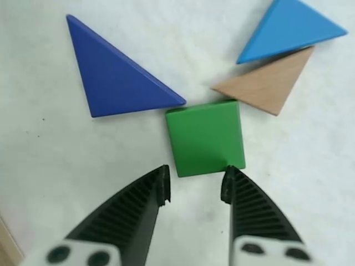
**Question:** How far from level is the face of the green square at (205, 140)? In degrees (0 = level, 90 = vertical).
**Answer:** 2 degrees

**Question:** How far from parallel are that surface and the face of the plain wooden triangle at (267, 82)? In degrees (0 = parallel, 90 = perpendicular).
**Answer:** 2 degrees

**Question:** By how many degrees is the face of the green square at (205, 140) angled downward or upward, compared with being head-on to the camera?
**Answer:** 21 degrees down

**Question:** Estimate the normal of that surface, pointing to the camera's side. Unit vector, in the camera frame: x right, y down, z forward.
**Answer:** x=-0.09, y=0.33, z=-0.94

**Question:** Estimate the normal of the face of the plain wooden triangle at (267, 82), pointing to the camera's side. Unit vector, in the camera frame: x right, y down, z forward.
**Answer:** x=-0.12, y=0.32, z=-0.94

